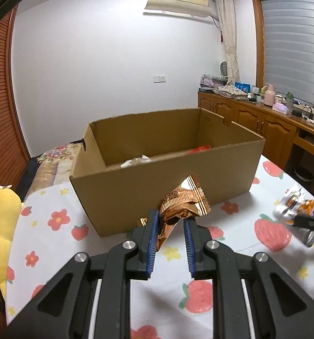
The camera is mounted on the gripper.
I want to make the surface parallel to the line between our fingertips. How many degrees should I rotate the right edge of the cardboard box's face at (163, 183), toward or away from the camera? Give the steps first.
Normal (right, down, forward): (0.30, 0.55, -0.78)
Line between the fingertips: (1.00, 0.01, -0.08)
Result: Turn it 21° toward the camera.

